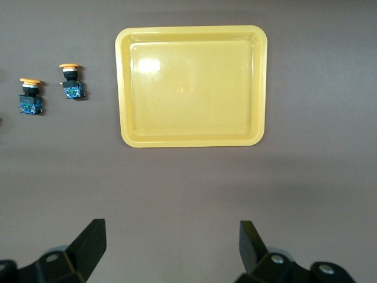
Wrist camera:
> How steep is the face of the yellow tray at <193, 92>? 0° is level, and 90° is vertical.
1 degree
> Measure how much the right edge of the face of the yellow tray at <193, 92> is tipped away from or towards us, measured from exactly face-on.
0 degrees
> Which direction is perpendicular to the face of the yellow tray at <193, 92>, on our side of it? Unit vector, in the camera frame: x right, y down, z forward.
x=-0.01, y=0.17, z=-0.99
